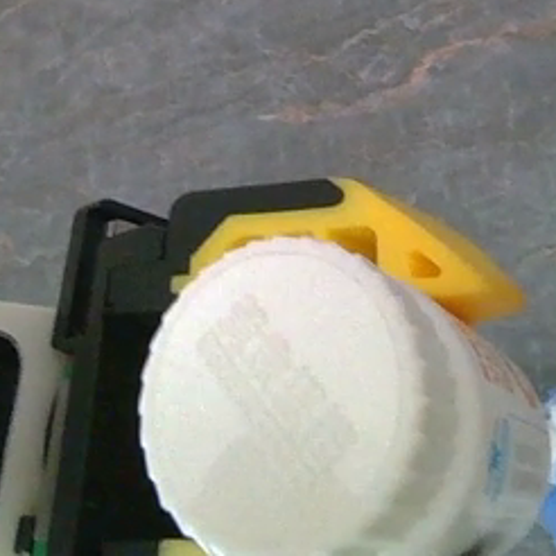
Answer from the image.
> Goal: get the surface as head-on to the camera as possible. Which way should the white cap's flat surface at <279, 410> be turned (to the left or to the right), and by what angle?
turn it 23 deg to the right
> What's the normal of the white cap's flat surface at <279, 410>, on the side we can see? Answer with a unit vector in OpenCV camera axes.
[-0.39, -0.19, -0.90]
